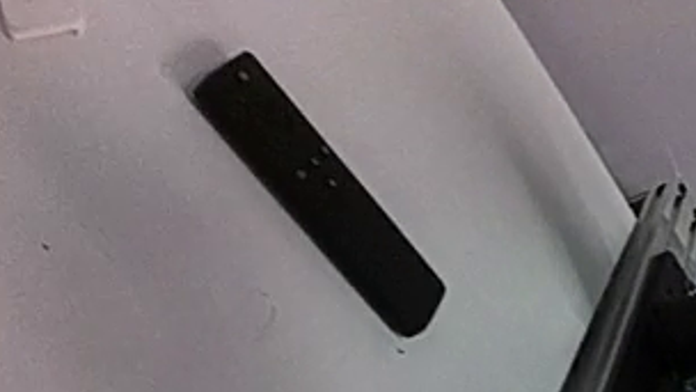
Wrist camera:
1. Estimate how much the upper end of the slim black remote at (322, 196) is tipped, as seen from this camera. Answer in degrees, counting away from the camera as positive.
-7
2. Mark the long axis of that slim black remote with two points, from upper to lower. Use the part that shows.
(214, 67) and (431, 323)
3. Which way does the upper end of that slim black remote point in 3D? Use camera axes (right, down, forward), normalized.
x=-0.64, y=-0.76, z=-0.13
